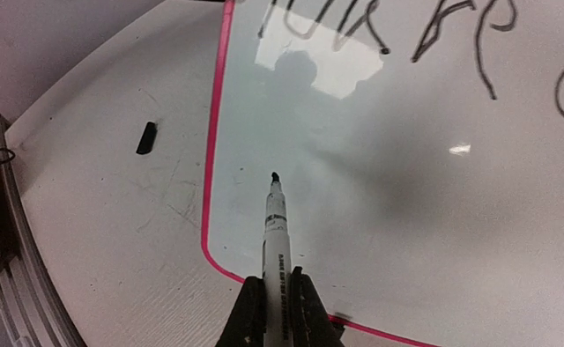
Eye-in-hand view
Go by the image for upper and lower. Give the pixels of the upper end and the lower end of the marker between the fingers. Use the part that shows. (274, 173) and (278, 346)
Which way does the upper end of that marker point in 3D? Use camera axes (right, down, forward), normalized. [-0.03, -0.58, 0.82]
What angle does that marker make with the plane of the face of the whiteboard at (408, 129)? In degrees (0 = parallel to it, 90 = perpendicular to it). 66 degrees
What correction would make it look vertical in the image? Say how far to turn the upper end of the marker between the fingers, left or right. turn it 1 degree right
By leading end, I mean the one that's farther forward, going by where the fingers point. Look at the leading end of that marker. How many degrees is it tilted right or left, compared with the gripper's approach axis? 1 degree left
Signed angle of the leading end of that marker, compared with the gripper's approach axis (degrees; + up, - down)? 2
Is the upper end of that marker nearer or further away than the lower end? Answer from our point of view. further away
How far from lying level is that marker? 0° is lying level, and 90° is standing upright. 30 degrees
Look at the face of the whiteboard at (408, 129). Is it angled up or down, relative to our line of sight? down
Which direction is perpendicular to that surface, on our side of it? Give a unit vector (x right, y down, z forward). [-0.36, 0.43, -0.83]
